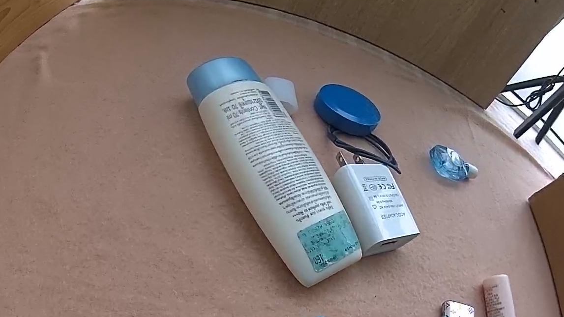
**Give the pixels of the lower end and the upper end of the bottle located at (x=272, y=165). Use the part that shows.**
(x=338, y=272) and (x=205, y=62)

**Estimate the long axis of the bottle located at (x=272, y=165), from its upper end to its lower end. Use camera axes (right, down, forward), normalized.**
[0.50, 0.78, -0.38]

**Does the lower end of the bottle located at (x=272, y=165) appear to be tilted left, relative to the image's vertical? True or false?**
False

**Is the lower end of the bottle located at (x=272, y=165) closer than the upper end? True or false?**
True

